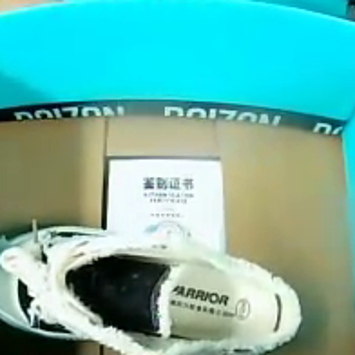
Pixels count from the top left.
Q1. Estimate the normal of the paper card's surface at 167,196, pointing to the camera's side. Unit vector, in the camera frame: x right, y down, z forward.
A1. x=0.02, y=-0.38, z=-0.93

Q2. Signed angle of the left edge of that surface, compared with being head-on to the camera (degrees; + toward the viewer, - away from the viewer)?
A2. 0

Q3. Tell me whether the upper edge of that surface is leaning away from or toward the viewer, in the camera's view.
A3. Away

